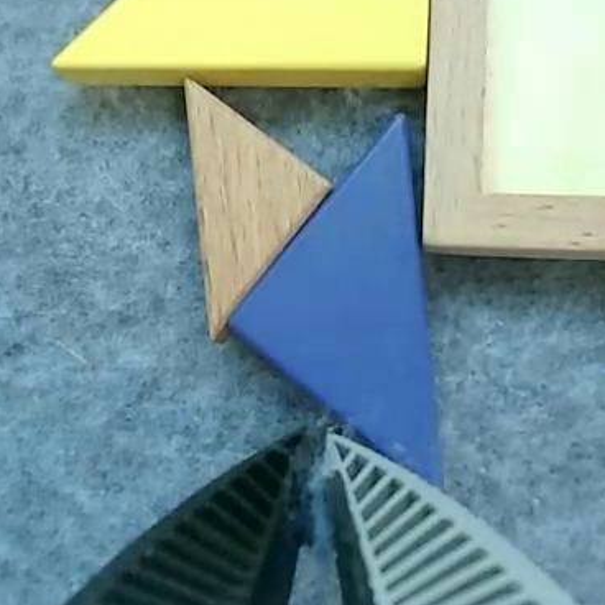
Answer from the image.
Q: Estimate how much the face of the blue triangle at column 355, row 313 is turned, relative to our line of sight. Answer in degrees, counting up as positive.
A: 7
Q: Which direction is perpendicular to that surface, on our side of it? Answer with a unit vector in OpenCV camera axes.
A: [-0.14, -0.13, -0.98]
